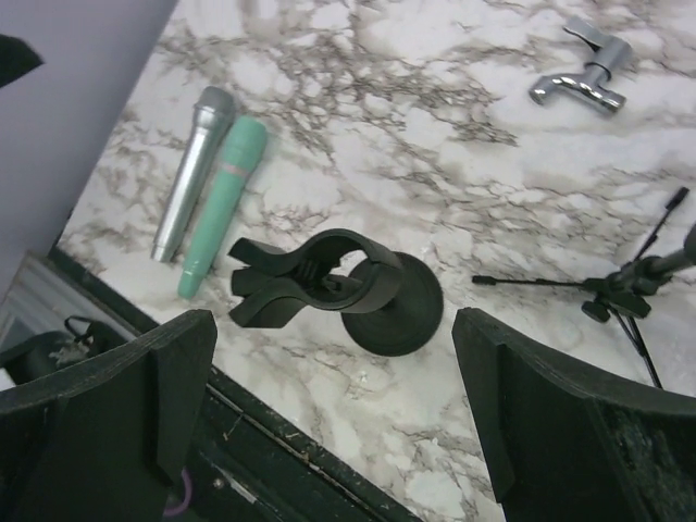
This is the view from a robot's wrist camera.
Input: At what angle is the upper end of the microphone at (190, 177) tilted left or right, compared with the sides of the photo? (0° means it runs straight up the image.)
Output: 20° right
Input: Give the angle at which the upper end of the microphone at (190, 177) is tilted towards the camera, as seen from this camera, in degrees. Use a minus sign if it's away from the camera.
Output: 3
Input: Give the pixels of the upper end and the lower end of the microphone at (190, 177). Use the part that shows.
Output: (222, 90) and (160, 261)
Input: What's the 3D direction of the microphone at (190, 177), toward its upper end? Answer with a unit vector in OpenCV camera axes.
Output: x=0.38, y=-0.92, z=-0.09
